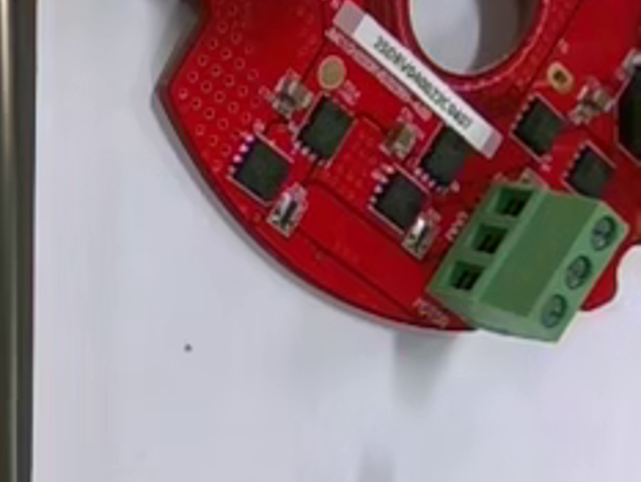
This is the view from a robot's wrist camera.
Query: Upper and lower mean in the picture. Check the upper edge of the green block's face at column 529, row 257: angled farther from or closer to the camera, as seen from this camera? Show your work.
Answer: Normal (right, down, forward): (-0.42, -0.41, -0.81)
Result: farther from the camera
